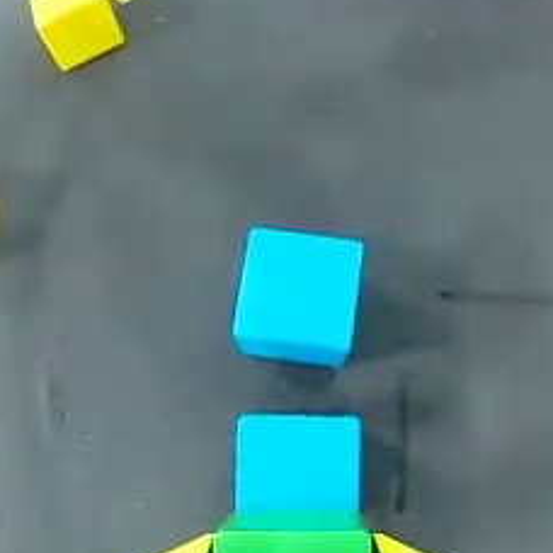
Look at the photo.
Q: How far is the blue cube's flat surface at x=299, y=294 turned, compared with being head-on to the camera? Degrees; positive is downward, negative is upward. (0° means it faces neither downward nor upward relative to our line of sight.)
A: -16
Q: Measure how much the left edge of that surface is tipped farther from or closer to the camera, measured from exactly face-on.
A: 1 degree farther
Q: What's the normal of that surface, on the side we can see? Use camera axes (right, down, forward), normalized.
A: (-0.07, -0.30, -0.95)
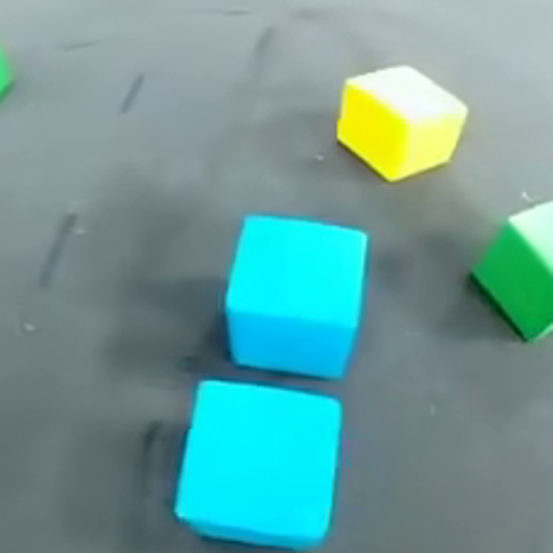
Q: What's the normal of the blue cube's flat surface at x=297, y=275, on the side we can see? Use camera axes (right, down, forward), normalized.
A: (0.04, -0.56, -0.83)
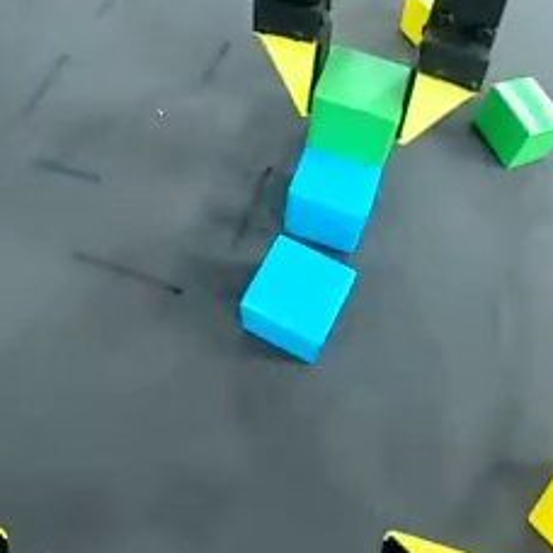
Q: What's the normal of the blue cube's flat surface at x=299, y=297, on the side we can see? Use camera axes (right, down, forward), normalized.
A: (0.03, -0.38, -0.93)
